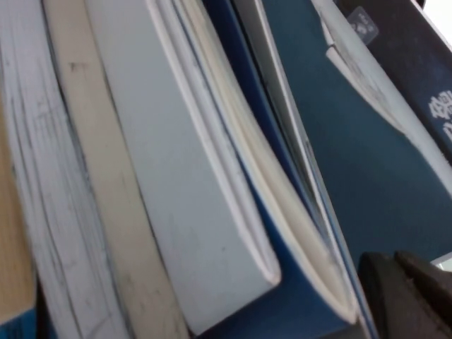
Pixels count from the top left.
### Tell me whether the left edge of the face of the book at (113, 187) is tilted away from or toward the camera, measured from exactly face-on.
toward the camera

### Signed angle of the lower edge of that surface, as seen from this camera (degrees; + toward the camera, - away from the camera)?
29

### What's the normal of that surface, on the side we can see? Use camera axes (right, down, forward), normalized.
(0.41, -0.51, -0.76)

